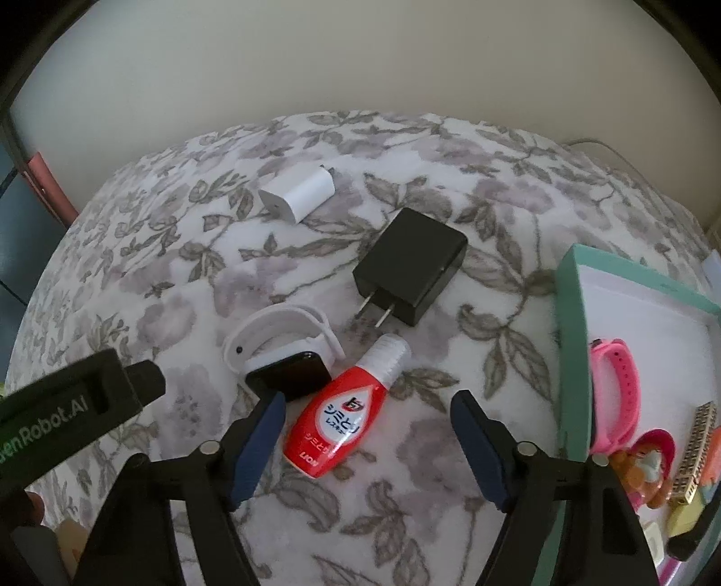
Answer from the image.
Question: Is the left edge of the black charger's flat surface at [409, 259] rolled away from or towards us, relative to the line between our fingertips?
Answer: Away

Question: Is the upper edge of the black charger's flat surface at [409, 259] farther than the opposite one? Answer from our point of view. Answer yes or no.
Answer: Yes

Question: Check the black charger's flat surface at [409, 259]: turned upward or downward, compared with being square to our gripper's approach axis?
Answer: Up

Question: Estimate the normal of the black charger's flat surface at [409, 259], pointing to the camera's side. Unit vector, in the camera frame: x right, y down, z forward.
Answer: (-0.18, -0.45, -0.87)

